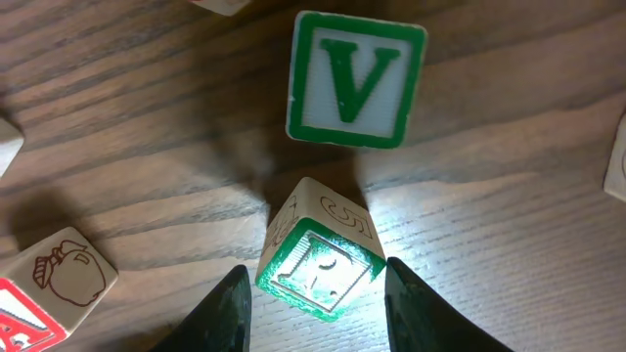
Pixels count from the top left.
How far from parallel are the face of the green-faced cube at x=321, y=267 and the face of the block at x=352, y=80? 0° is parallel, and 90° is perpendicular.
10 degrees

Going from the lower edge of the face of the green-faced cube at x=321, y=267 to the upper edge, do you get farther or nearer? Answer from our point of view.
nearer

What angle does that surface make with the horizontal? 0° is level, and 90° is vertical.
10 degrees

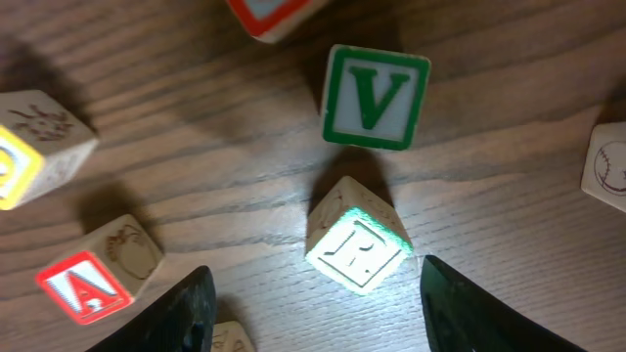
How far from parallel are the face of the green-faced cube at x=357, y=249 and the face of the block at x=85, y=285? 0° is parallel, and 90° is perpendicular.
1 degree

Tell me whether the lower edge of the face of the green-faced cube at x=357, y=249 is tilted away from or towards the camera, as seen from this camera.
away

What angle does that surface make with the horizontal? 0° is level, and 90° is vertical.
2 degrees

